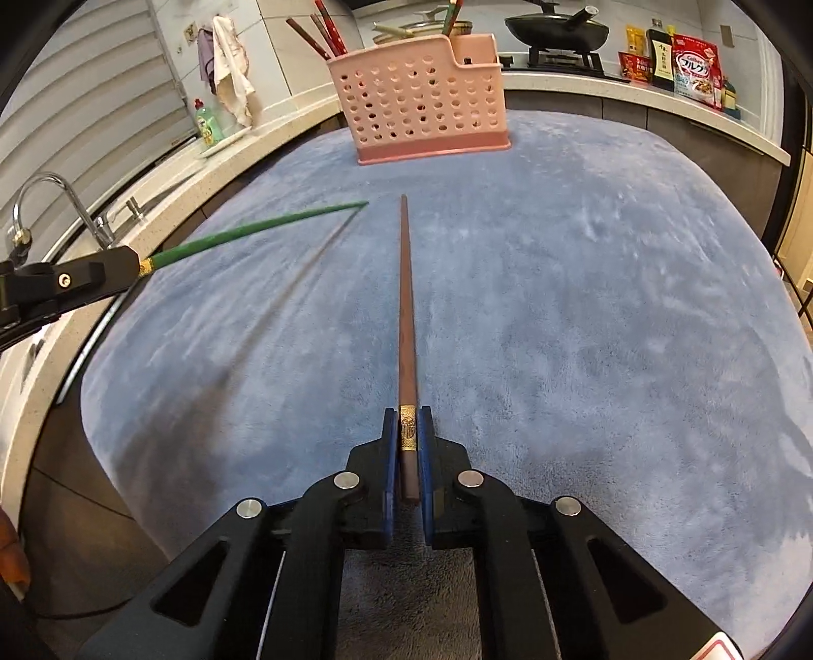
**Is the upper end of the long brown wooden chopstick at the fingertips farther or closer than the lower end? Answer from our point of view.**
farther

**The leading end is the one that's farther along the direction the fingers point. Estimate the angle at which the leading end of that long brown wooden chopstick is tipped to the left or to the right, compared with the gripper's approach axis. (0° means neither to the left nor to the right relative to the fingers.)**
1 degree to the left

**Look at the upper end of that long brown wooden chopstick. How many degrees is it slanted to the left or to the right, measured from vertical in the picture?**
1 degree to the left

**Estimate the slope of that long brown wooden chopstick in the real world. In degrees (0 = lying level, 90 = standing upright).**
2 degrees

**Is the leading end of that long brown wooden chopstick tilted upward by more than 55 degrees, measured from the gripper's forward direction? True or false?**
false

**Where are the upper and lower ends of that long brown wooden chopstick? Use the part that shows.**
x=404, y=195 and x=410, y=503

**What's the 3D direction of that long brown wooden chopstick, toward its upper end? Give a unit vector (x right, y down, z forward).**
(-0.01, -0.74, 0.67)

